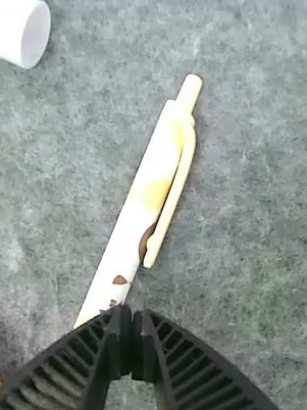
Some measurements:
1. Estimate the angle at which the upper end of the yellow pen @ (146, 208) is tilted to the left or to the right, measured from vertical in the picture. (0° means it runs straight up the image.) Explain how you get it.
Ends: upper (199, 77); lower (95, 335)
Result: Right by 22 deg.
